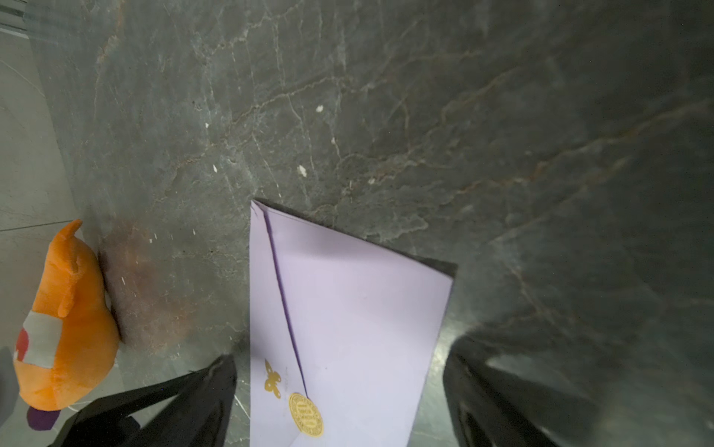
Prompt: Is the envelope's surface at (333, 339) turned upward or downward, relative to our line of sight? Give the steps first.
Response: Normal (right, down, forward): x=-0.49, y=0.21, z=-0.85
Result: Down

